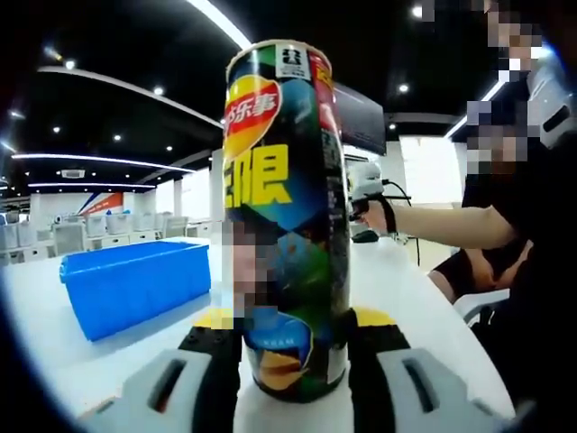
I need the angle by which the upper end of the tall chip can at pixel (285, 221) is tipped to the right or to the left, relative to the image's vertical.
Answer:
3 deg left
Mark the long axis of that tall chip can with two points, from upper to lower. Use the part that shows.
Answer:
(279, 39) and (298, 402)
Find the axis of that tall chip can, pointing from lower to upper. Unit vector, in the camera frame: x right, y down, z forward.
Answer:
[-0.05, -1.00, -0.01]
